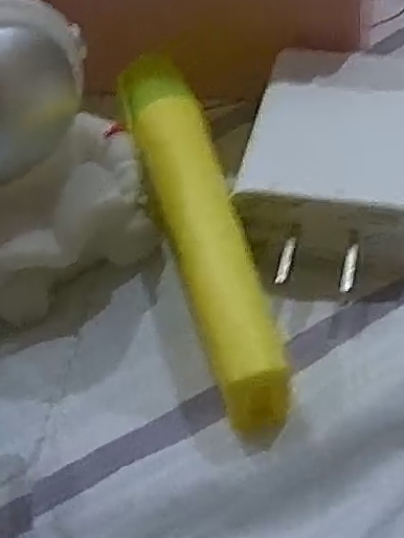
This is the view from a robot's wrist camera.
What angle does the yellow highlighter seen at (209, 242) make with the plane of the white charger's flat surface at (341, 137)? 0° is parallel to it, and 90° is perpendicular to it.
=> 0°.
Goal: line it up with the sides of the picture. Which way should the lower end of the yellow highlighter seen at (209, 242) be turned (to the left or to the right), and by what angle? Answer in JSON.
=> {"turn": "left", "degrees": 19}
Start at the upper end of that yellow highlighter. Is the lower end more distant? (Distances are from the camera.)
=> Nope.
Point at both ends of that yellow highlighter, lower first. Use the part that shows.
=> (274, 428) and (147, 55)
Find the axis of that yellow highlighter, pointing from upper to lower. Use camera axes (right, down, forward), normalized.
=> x=0.25, y=0.76, z=-0.60
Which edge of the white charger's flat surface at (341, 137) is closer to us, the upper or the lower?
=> Lower.
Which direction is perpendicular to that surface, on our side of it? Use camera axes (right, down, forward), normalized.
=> x=-0.15, y=-0.58, z=-0.80
